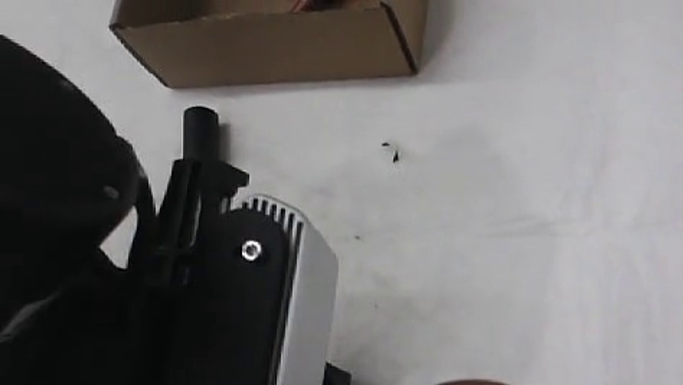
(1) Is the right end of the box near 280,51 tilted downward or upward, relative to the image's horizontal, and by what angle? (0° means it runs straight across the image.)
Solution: 1° upward
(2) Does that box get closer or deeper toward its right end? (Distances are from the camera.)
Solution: closer
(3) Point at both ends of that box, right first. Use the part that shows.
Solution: 429,49 and 115,52
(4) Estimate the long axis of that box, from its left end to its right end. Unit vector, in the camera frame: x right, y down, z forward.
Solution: (0.96, 0.00, -0.29)
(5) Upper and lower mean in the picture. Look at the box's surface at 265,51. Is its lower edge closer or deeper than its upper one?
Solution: deeper
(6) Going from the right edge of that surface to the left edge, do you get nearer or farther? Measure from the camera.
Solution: farther
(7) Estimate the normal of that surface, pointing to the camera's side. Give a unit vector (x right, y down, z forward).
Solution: (-0.13, 0.89, -0.44)
